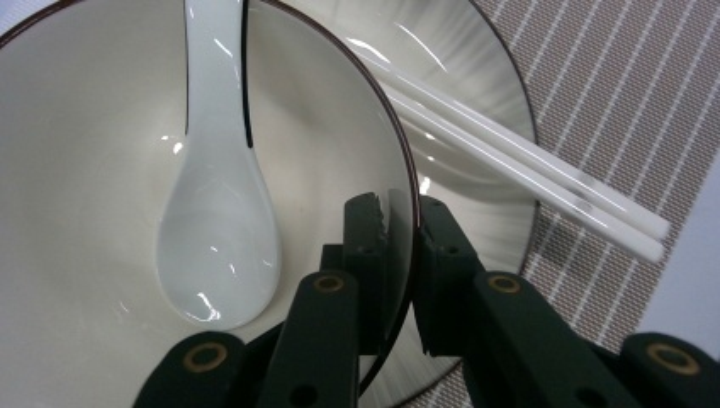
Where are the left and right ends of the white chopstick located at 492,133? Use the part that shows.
346,49 and 665,234
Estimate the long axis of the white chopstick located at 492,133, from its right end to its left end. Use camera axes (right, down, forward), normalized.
x=-0.75, y=-0.57, z=0.34
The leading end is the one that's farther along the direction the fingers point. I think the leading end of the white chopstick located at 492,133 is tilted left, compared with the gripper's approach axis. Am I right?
Yep.
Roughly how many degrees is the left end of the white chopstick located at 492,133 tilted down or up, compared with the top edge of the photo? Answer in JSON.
{"direction": "up", "degrees": 30}
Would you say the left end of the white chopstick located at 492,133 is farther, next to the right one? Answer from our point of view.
Yep.
